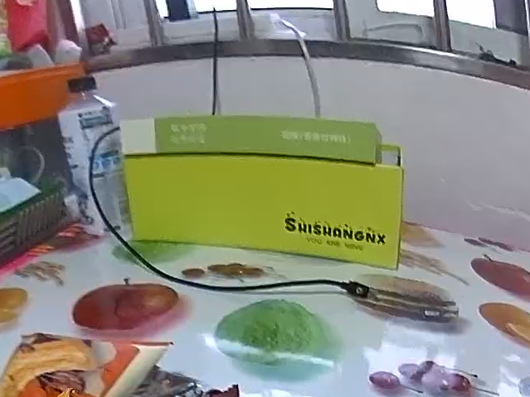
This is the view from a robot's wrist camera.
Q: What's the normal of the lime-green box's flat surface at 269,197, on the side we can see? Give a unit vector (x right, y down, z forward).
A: x=-0.25, y=0.26, z=-0.93
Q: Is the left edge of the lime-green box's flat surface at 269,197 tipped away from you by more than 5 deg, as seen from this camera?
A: Yes.
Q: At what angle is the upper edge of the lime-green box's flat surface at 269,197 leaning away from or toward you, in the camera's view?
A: 15 deg toward.
